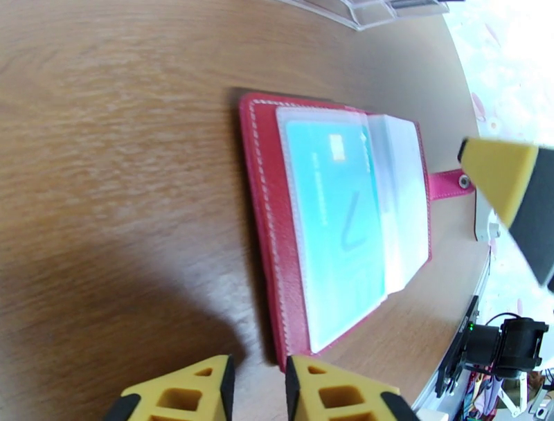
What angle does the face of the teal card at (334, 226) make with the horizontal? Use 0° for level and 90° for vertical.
1 degree.
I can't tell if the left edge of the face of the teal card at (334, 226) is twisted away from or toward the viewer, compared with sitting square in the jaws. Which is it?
Toward.
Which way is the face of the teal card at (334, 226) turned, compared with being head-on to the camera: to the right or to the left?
Right.
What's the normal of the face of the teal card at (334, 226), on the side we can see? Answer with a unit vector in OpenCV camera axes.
(0.63, -0.02, -0.77)
